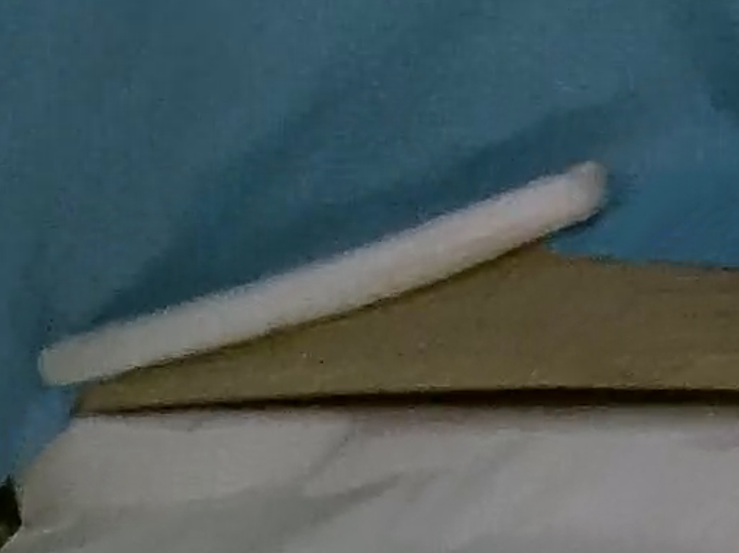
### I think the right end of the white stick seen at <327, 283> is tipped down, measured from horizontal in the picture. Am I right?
Nope

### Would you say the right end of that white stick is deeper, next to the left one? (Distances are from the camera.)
Nope

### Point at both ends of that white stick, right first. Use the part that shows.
<615, 201> and <46, 388>

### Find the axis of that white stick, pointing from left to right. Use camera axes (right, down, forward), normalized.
x=0.88, y=-0.28, z=-0.38

